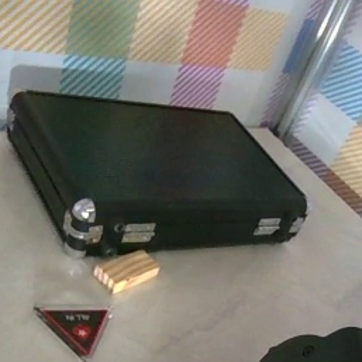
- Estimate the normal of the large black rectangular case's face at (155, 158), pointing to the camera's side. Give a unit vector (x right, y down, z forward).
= [0.33, -0.81, -0.49]
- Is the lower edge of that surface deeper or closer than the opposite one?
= closer
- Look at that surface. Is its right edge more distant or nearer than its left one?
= more distant
